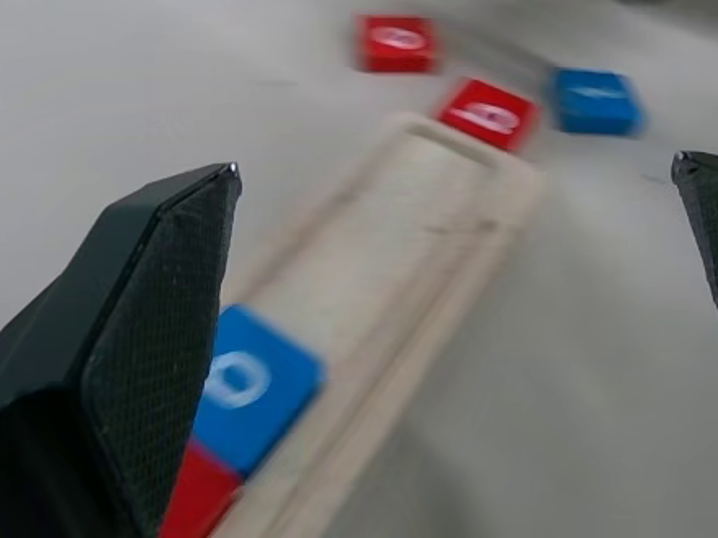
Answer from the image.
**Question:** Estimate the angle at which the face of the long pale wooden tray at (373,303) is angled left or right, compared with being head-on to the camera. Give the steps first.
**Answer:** Normal (right, down, forward): x=0.01, y=-0.61, z=-0.80
Result: 2 deg right.

